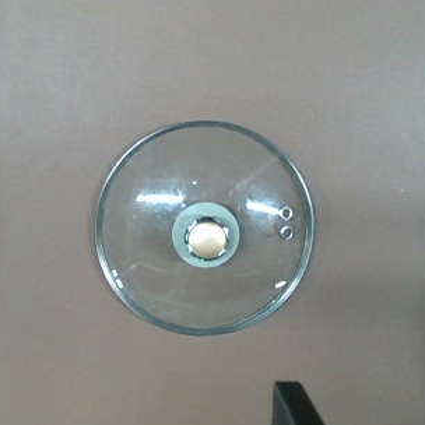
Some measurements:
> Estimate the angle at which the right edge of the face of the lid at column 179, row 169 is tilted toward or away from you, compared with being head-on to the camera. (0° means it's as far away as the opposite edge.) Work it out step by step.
Normal (right, down, forward): x=0.08, y=0.14, z=-0.99
Result: away by 1°
